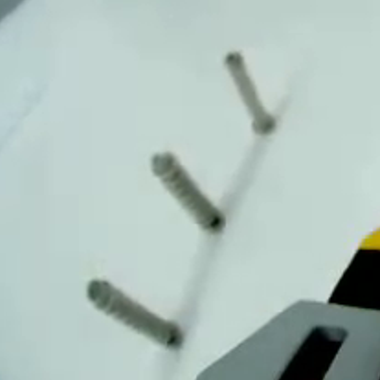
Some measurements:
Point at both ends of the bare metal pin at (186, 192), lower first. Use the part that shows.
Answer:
(218, 229) and (156, 153)
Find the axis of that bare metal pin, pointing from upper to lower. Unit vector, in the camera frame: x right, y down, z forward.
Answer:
[0.48, 0.57, 0.67]
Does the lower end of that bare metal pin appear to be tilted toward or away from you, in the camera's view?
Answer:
away
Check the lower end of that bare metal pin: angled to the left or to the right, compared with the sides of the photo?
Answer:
right
